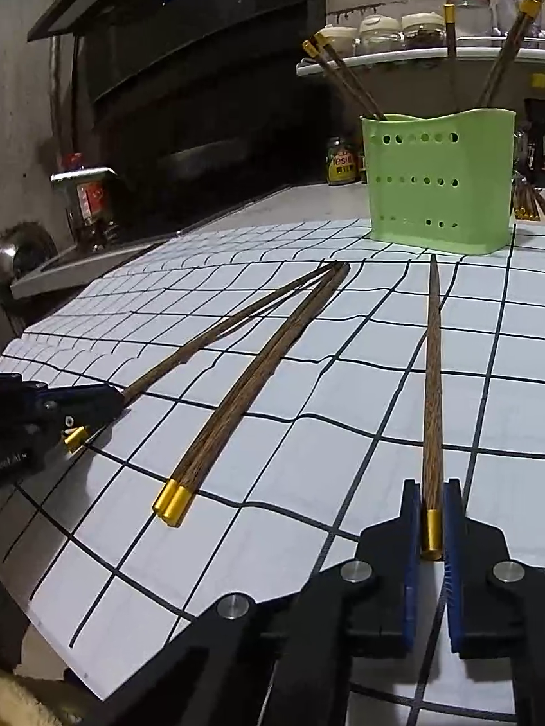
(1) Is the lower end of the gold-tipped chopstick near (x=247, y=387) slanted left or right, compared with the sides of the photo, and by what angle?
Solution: Left by 36 deg
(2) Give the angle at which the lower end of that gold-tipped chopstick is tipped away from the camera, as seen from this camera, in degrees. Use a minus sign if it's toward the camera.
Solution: -49
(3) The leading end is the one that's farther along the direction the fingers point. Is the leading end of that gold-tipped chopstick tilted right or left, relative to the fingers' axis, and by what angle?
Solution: Right by 8 deg
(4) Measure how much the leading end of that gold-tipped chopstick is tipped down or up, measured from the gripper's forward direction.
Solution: Up by 24 deg
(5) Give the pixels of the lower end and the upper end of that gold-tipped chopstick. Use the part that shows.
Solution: (x=162, y=520) and (x=347, y=263)
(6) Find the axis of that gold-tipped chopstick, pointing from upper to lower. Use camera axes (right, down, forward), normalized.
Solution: [-0.42, 0.56, -0.72]
